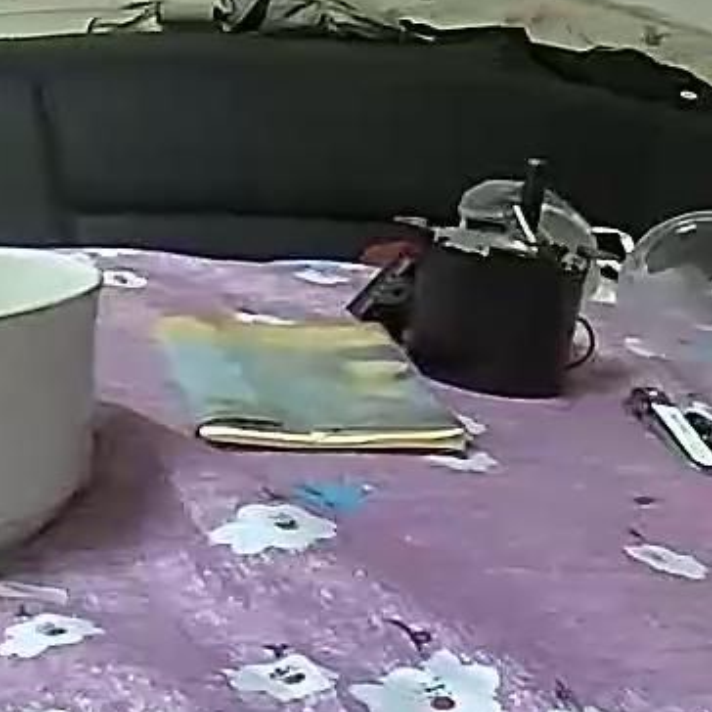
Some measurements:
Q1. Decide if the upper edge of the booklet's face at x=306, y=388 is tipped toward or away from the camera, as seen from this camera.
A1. away from the camera

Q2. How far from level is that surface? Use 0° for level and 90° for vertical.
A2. 3°

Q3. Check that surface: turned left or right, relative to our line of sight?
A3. right

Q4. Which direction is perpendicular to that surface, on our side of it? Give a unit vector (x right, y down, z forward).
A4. [0.16, -0.93, -0.33]

